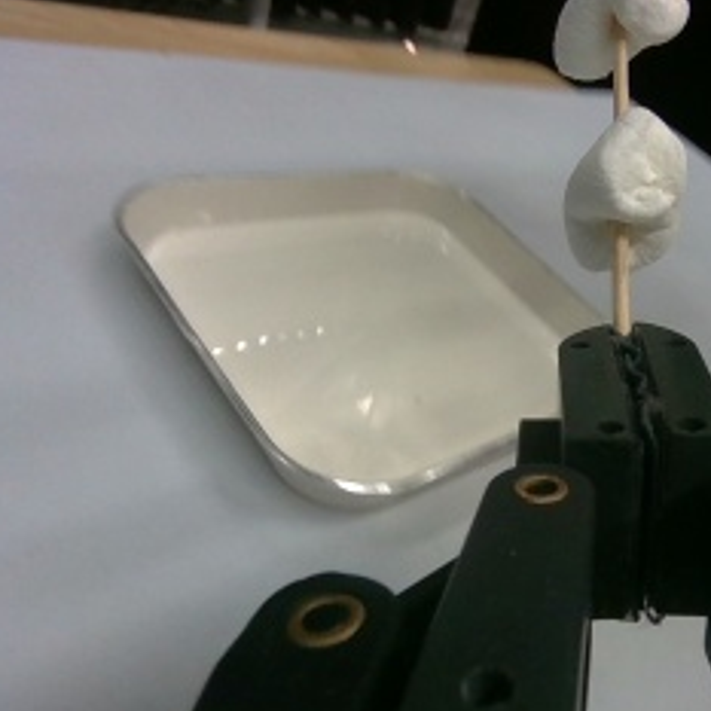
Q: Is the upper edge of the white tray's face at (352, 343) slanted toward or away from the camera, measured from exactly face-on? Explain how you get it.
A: Normal (right, down, forward): (0.20, -0.72, -0.67)
Result: Away from the camera
